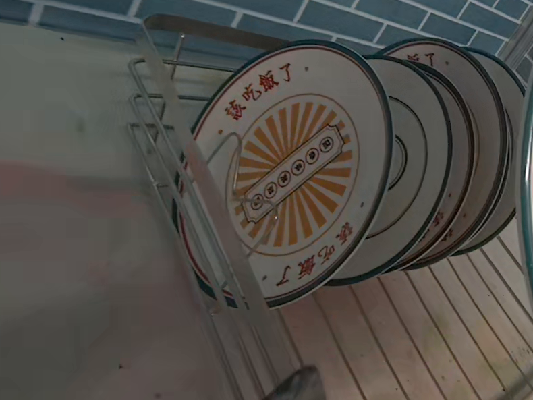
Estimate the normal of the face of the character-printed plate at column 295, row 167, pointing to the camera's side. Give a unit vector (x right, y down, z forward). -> [-0.69, -0.16, -0.71]
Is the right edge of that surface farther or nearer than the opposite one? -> nearer
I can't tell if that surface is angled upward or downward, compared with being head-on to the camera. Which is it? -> up
